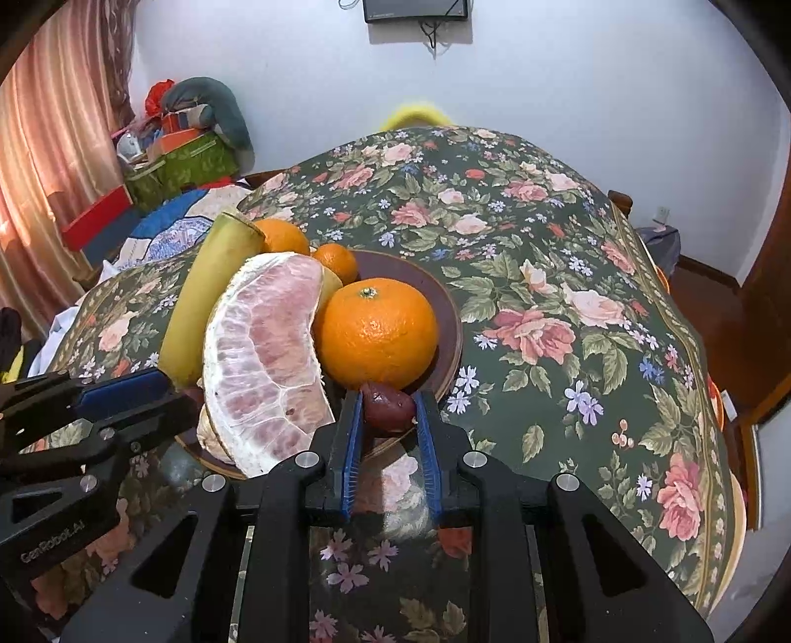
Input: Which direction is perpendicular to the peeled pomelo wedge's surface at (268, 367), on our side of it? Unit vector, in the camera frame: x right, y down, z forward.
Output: [0.33, -0.49, -0.81]
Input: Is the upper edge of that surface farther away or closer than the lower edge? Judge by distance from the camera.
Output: Farther away.
